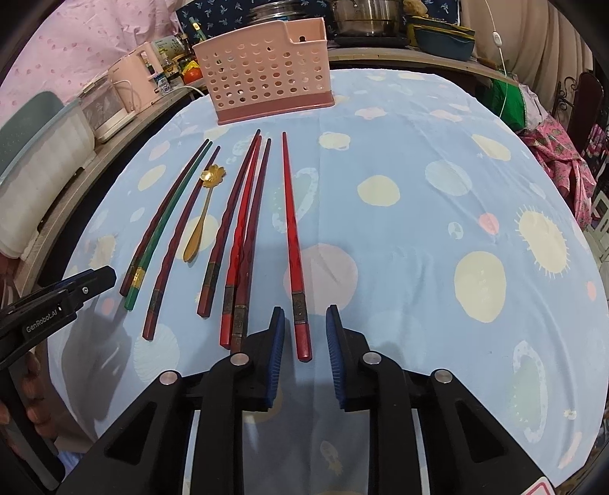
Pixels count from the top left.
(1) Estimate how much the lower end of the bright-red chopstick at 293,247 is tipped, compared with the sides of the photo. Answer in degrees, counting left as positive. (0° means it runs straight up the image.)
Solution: -5
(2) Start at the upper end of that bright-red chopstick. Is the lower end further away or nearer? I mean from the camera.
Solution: Nearer
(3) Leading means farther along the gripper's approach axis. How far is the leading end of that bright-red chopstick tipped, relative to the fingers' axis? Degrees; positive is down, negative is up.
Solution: -42
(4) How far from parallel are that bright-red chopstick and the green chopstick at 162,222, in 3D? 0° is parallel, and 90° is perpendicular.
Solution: 10 degrees
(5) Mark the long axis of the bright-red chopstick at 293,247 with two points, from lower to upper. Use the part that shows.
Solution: 305,362 and 283,132
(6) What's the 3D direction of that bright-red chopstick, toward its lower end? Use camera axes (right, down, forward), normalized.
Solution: x=0.10, y=0.81, z=-0.58
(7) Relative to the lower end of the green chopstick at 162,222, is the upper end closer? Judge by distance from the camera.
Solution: Nope
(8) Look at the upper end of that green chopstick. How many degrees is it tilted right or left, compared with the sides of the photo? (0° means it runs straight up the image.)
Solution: 26 degrees right
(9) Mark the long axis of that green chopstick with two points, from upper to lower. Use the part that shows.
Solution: 211,141 and 127,310
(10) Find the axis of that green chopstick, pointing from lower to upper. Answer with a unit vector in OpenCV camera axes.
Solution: x=0.07, y=-0.82, z=0.57
